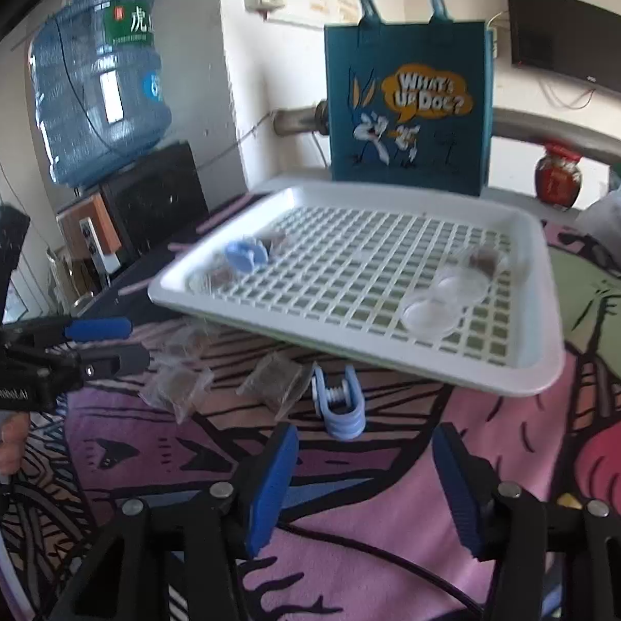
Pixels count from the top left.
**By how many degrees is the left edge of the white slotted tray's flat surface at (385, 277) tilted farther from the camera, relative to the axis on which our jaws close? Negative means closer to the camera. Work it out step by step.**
Normal (right, down, forward): (-0.17, -0.77, -0.61)
Line between the fingertips: (0.99, -0.01, -0.17)
Result: 3

